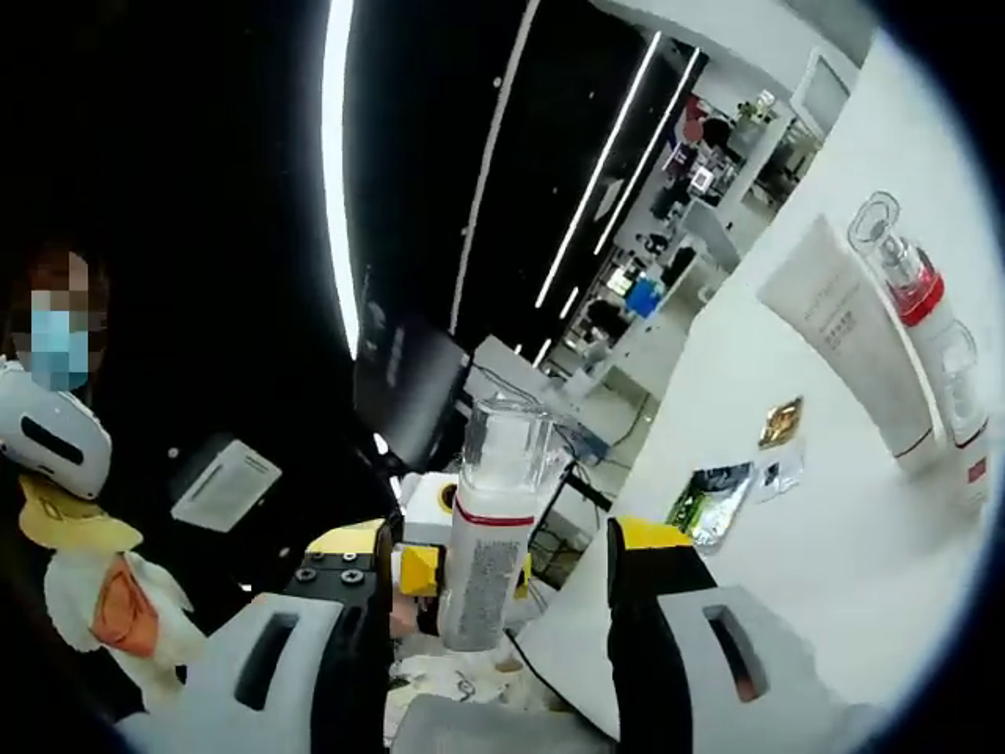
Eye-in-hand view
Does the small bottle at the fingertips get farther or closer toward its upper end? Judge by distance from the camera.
Closer.

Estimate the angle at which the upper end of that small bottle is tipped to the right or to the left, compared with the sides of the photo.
12° right.

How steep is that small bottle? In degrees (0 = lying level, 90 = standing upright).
26°.

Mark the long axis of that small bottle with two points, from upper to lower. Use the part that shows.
(515, 401) and (463, 652)

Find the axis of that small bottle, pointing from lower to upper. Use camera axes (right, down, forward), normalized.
x=0.18, y=-0.98, z=-0.10

